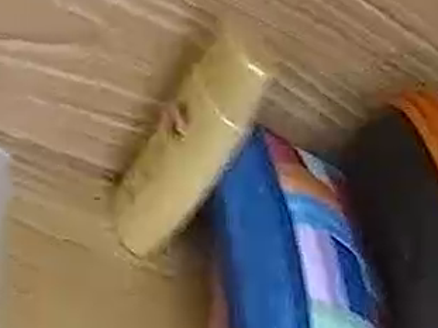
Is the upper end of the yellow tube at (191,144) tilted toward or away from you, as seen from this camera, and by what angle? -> Toward me by 27 deg
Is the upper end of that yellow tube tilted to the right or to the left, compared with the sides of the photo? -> To the right
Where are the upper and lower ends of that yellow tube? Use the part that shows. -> (252,38) and (124,246)
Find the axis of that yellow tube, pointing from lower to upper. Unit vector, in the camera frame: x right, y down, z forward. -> x=0.53, y=-0.72, z=-0.45
